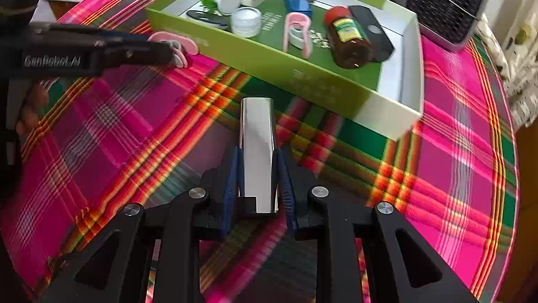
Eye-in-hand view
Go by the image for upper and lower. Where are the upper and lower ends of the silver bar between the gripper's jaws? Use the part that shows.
<255, 97> and <259, 214>

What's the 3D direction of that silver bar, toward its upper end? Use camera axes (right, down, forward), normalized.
[-0.06, -0.92, 0.38]

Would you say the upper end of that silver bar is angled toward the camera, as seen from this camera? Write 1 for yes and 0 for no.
0

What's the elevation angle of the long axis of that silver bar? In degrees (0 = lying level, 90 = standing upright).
0 degrees

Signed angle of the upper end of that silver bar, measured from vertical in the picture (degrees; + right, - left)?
-2

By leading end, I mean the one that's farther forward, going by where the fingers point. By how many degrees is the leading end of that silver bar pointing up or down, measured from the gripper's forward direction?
38 degrees up

